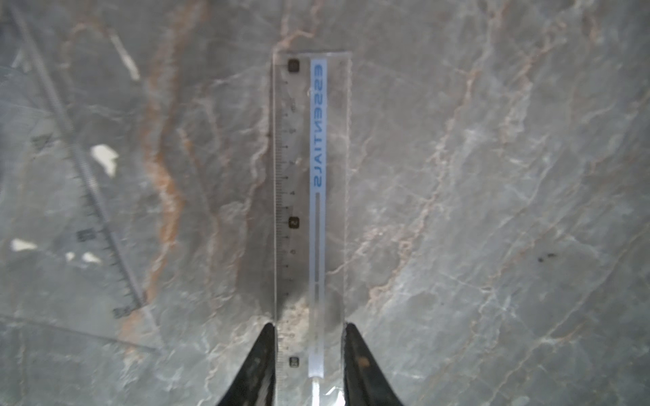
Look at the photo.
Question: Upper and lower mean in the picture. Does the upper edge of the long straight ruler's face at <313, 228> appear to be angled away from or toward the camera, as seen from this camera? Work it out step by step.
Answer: Normal (right, down, forward): (0.11, 0.24, -0.96)
Result: toward

